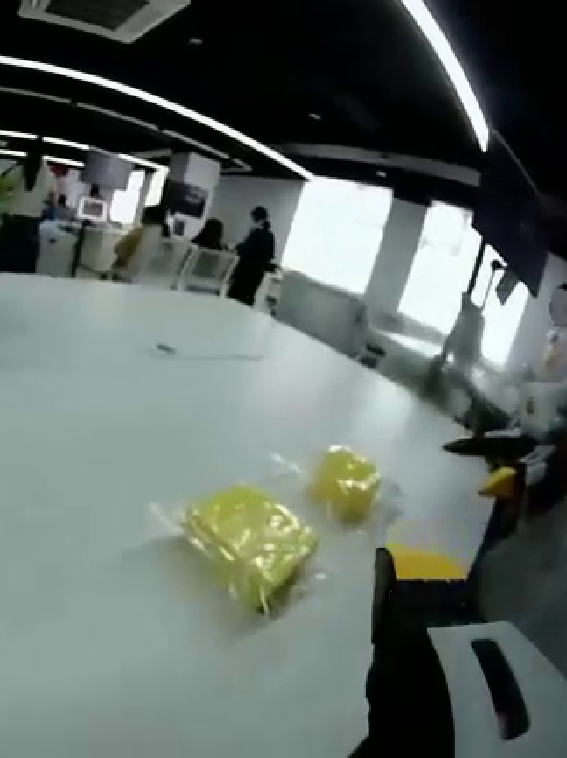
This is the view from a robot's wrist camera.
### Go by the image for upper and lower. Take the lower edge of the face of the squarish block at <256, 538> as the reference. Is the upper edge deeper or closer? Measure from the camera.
deeper

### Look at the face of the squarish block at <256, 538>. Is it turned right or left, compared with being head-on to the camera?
right

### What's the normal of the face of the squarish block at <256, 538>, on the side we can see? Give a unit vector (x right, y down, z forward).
(0.36, -0.88, -0.31)

